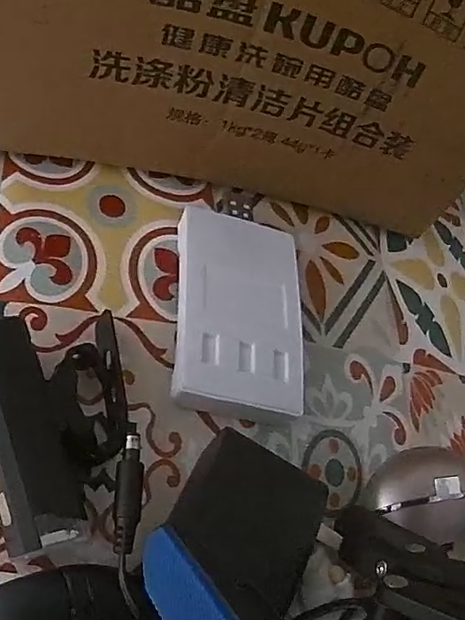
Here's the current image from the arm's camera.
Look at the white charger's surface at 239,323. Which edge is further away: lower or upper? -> The upper edge.
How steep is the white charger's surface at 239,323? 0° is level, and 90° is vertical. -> 1°.
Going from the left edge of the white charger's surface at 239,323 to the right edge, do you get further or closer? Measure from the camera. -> Further.
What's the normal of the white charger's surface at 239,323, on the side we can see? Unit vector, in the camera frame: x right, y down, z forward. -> x=0.40, y=-0.44, z=-0.81
